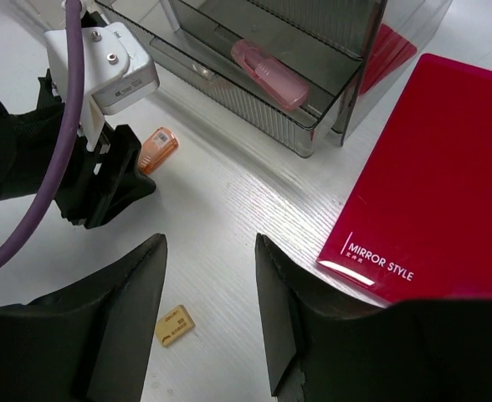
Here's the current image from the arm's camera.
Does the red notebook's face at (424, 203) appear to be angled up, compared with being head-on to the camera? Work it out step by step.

Normal (right, down, forward): x=-0.10, y=-0.35, z=-0.93
Result: Yes.

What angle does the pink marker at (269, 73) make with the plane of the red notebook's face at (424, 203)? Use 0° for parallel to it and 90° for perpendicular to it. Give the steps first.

Ends: left (235, 43); right (302, 103)
Axis, right to left (right, down, forward): x=-0.60, y=-0.71, z=0.37
Other normal: x=-0.10, y=-0.35, z=-0.93
Result: 2 deg.

